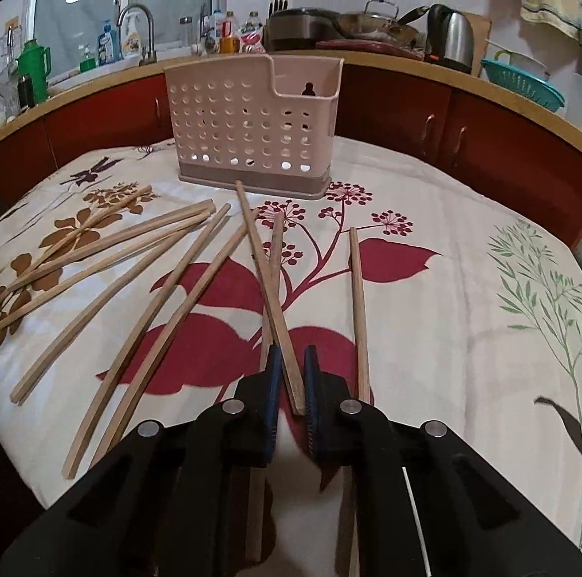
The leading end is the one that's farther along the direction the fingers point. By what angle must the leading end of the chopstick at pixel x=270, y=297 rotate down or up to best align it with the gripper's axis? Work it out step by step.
Ends: upper x=239, y=180; lower x=305, y=414
Axis, lower to upper (right, down, forward): (-0.25, -0.68, 0.69)
Fingers: (0.01, -0.26, 0.96)
Result: Turn it 29 deg down
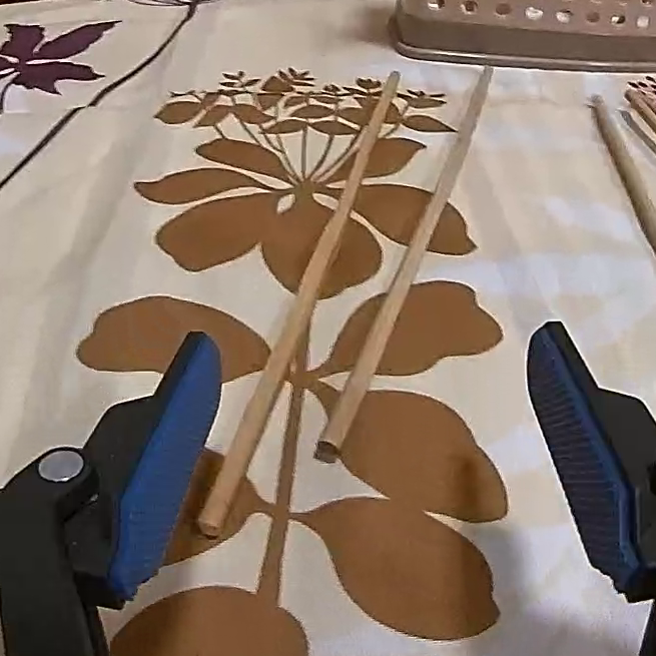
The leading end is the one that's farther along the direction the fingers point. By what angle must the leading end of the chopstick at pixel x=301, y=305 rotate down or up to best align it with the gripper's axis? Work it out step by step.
Ends: upper x=398, y=72; lower x=208, y=536
Axis, lower to upper (right, down, forward): (0.26, -0.74, 0.62)
Fingers: (0.05, -0.47, 0.88)
Result: Turn it 21 deg down
